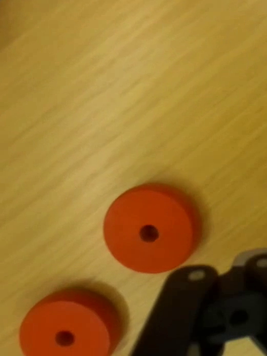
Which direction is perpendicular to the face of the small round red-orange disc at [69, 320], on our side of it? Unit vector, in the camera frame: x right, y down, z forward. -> [-0.38, 0.16, -0.91]
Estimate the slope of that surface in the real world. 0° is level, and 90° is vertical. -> 2°.
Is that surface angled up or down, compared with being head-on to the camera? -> Down.
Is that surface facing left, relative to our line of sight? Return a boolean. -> True
